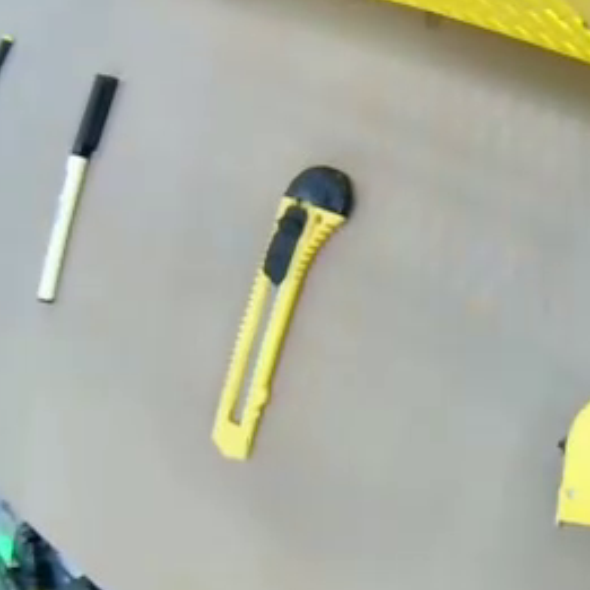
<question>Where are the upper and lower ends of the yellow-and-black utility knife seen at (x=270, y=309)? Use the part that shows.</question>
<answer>(x=325, y=165) and (x=225, y=456)</answer>
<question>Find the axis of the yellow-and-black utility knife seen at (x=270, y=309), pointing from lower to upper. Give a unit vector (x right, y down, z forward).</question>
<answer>(0.33, -0.93, -0.16)</answer>
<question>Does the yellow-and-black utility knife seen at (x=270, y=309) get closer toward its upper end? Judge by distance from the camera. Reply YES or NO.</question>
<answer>YES</answer>
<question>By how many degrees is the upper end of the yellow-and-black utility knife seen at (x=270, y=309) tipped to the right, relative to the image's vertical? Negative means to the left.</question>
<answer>19</answer>
